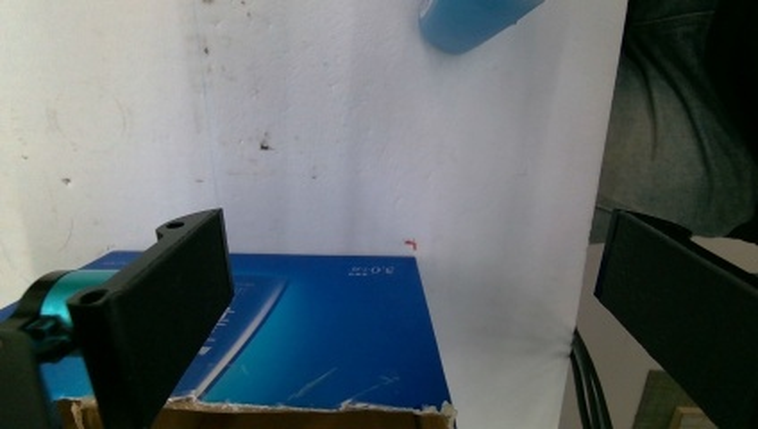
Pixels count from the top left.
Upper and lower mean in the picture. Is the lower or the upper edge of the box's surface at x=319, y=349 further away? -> Upper.
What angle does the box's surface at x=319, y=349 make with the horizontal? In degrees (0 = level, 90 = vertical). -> 90°.
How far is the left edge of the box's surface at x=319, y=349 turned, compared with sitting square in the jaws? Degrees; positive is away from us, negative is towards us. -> -2
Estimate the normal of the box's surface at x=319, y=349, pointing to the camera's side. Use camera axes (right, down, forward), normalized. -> (0.03, -0.96, -0.28)
